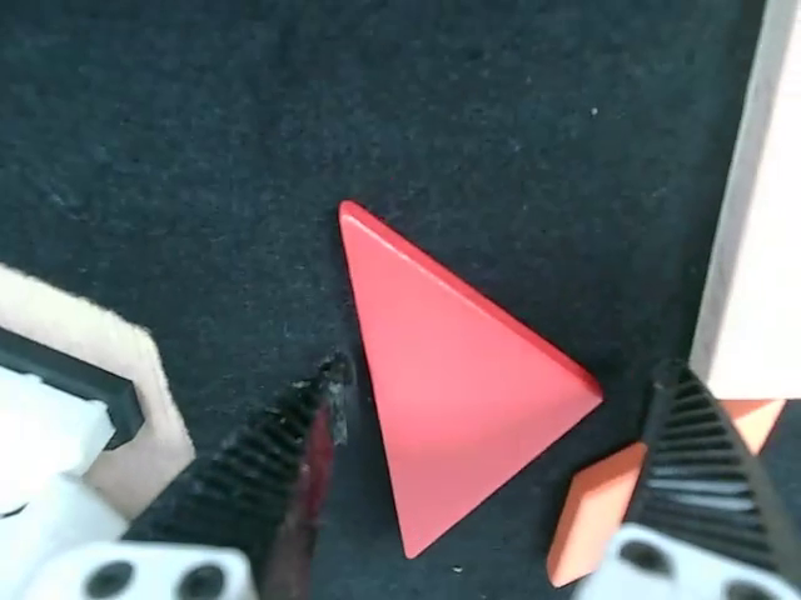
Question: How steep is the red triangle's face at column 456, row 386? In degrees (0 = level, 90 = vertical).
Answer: 2 degrees

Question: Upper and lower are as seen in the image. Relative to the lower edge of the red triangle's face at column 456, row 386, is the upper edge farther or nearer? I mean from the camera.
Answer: nearer

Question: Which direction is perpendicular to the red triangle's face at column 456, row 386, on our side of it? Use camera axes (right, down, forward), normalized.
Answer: (0.00, 0.46, -0.89)

